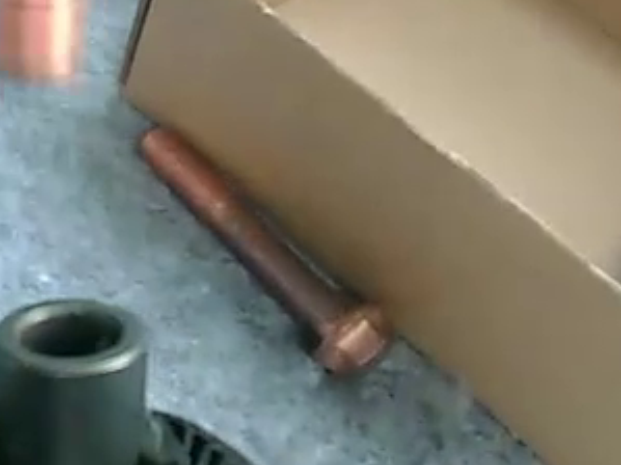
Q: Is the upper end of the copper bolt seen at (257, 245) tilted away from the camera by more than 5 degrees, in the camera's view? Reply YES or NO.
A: YES
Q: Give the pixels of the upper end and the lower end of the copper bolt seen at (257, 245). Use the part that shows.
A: (147, 133) and (372, 362)
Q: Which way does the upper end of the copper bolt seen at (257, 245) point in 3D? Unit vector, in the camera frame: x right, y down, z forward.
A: [-0.68, -0.67, 0.30]
